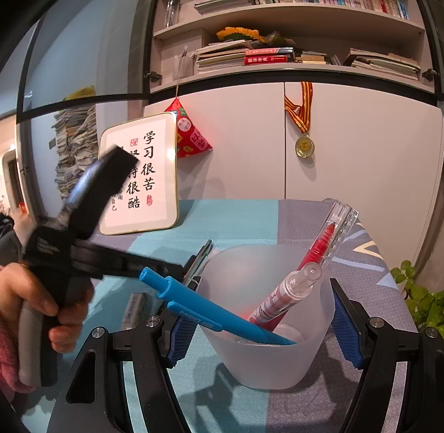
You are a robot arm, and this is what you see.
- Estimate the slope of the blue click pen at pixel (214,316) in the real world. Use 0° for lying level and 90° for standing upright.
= 50 degrees.
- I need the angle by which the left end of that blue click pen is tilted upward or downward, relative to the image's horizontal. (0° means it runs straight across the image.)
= 25 degrees upward.
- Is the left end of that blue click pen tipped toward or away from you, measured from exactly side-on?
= Toward me.
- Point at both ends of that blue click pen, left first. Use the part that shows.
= (139,275) and (293,347)
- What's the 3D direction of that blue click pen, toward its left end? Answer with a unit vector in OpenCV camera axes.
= x=-0.73, y=-0.61, z=-0.32
